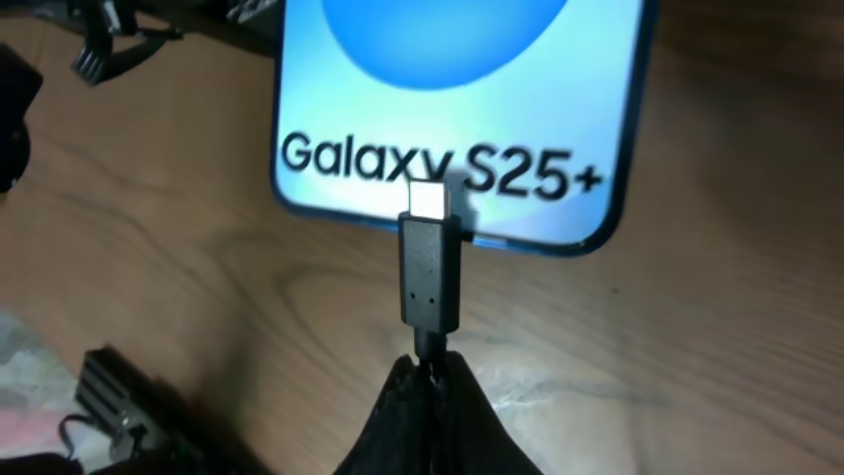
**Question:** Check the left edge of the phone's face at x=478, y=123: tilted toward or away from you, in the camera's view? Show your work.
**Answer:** Normal (right, down, forward): x=-0.39, y=0.11, z=-0.91
Result: away from me

